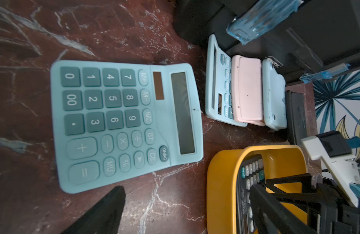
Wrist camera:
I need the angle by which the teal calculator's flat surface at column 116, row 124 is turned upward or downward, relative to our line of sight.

2 degrees upward.

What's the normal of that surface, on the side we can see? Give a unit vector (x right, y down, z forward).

x=0.35, y=-0.09, z=-0.93

